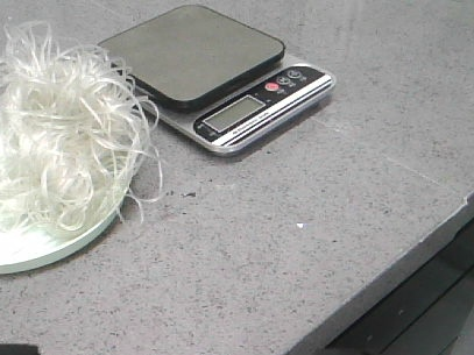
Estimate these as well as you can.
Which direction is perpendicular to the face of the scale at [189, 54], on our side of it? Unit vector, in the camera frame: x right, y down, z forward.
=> [0.02, -0.77, -0.64]
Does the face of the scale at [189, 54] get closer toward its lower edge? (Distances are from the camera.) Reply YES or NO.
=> YES
